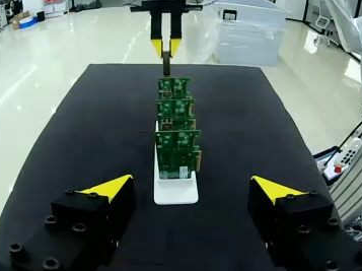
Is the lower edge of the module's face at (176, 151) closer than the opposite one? no
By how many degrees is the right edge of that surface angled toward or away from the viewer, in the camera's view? 4 degrees away from the viewer
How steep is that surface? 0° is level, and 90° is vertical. 88 degrees
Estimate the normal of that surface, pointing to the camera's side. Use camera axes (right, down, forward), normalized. [0.07, 0.67, -0.74]
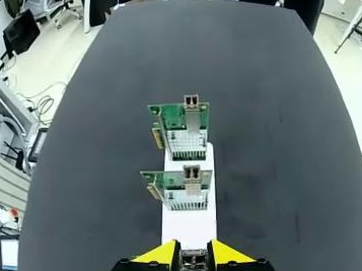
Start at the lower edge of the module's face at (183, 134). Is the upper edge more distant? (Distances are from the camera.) no
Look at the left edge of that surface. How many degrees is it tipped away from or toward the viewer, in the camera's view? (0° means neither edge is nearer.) 6 degrees away from the viewer
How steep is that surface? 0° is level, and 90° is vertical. 88 degrees
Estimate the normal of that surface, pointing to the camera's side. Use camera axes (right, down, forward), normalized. [-0.06, 0.84, -0.54]
